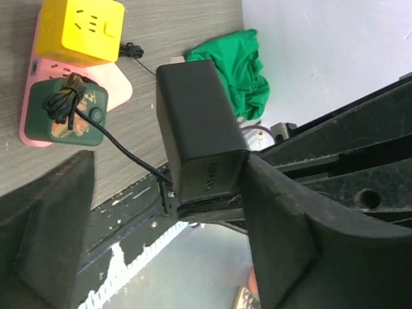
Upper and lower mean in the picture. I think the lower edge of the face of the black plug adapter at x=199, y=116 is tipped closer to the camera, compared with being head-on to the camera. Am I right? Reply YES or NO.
YES
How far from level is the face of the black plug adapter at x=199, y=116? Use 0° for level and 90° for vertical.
63 degrees
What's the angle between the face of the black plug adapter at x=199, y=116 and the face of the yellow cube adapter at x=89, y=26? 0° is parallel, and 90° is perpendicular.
53 degrees
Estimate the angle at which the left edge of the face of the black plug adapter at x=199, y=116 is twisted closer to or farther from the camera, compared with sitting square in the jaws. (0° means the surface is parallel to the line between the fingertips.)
0 degrees
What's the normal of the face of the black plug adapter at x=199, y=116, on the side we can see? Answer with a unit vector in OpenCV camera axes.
[0.08, -0.50, -0.86]
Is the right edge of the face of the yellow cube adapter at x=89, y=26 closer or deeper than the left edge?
Deeper
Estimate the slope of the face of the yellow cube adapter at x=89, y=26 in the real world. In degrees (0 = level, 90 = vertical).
12 degrees
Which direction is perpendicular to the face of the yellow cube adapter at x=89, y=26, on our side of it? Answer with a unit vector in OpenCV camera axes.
[0.74, 0.08, -0.67]
